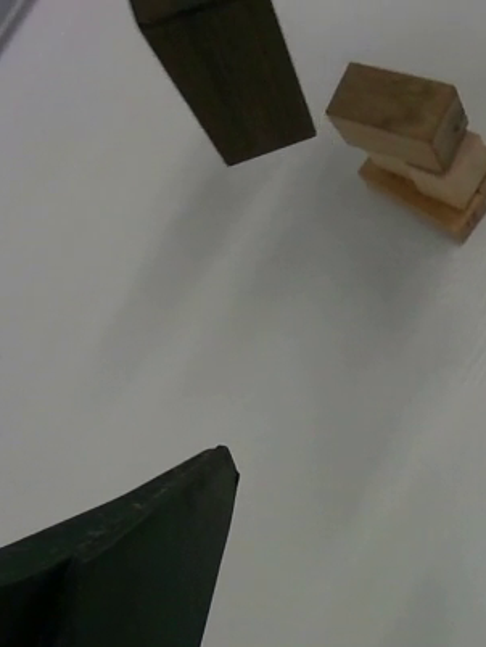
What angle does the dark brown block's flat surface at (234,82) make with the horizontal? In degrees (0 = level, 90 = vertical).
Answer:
89°.
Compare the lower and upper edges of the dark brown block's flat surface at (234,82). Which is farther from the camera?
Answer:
Lower.
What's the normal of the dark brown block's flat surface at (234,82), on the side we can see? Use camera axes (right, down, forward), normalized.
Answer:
(0.17, 0.89, -0.42)
